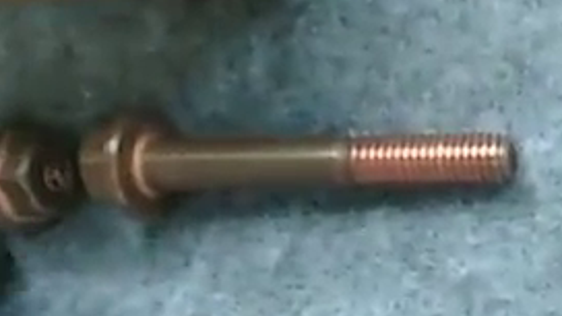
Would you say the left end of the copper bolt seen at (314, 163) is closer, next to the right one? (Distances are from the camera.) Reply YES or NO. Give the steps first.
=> Ends: left (79, 165); right (515, 161)
Axis, right to left (right, down, forward): x=-0.89, y=0.02, z=0.45
Result: NO
